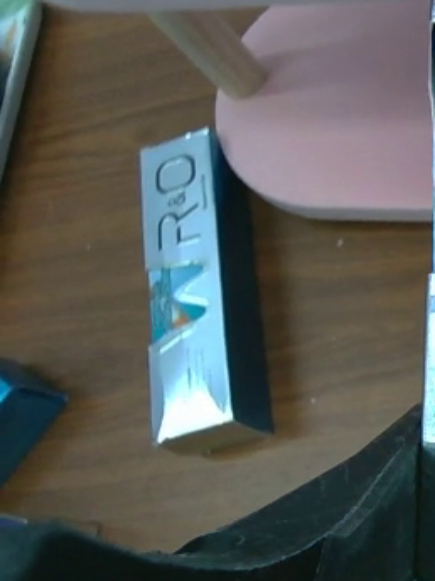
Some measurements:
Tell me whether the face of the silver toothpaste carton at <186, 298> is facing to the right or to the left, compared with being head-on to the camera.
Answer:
Left.
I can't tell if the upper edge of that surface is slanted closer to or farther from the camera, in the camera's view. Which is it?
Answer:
Farther.
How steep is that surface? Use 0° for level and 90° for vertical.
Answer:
1°.
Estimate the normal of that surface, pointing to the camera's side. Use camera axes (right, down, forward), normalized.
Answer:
(-0.56, -0.36, -0.74)
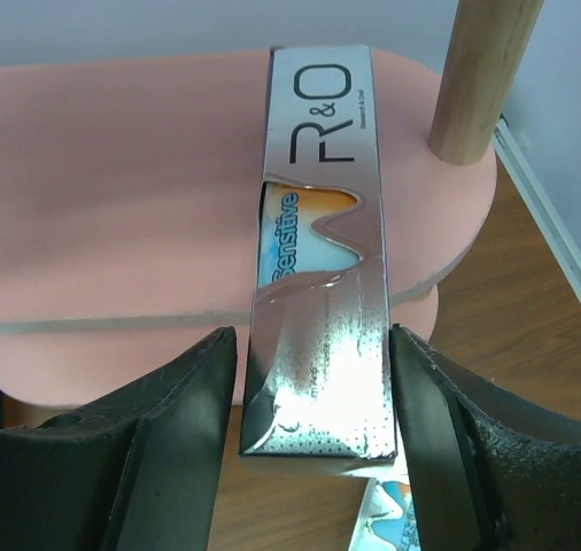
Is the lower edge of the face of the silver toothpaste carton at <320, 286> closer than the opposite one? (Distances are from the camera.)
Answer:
Yes.
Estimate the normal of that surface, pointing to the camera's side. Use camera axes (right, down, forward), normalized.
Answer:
(-0.09, -0.49, -0.87)
